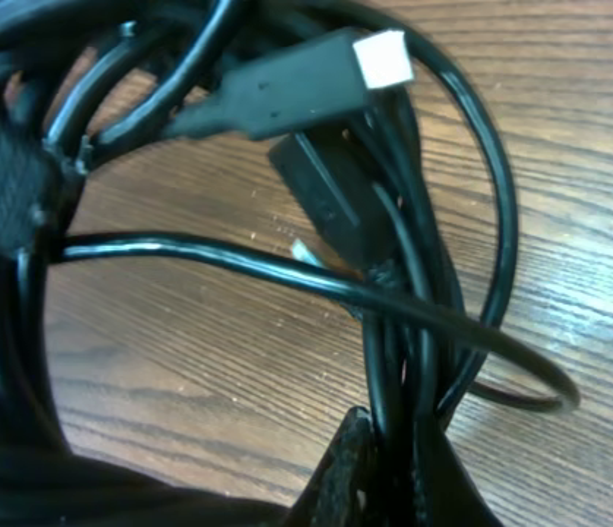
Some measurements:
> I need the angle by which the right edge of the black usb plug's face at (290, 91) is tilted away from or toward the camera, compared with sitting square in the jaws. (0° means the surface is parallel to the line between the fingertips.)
1 degree toward the camera
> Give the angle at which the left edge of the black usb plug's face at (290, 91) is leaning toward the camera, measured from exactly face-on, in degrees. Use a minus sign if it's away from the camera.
-15
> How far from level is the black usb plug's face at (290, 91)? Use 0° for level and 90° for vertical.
30 degrees
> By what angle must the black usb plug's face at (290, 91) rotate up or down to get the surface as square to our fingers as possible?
turn it 12 degrees down
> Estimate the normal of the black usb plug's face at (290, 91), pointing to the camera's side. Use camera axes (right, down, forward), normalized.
(-0.23, 0.22, -0.95)
